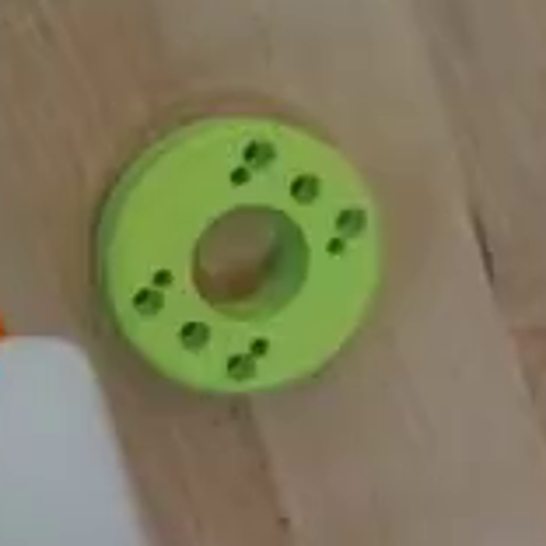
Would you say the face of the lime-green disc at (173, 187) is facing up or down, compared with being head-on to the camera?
down
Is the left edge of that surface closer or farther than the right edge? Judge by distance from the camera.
closer
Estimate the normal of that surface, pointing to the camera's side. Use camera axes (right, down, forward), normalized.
x=0.42, y=0.24, z=-0.87
